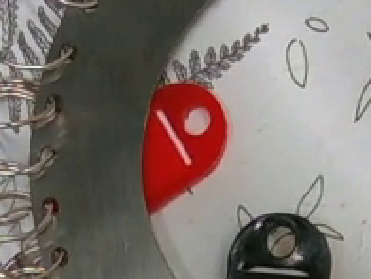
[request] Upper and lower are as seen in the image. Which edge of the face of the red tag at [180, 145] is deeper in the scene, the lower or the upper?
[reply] the upper edge
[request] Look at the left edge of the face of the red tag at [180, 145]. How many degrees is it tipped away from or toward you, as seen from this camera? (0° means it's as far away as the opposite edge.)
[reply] 13° away from me
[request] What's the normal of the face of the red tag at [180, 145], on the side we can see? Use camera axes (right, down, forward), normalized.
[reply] x=-0.22, y=-0.28, z=-0.94
